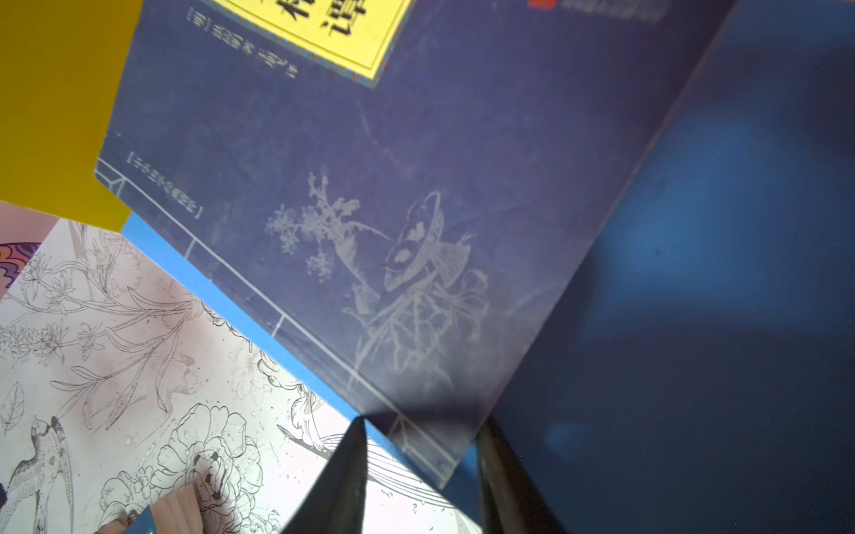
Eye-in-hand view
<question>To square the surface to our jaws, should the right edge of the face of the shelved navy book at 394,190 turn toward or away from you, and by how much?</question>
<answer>Turn it 18° away from me.</answer>
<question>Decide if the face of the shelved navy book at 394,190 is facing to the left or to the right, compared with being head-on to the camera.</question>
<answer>Left.</answer>
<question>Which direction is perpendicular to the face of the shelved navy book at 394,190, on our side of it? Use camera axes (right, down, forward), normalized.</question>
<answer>(-0.27, 0.02, -0.96)</answer>
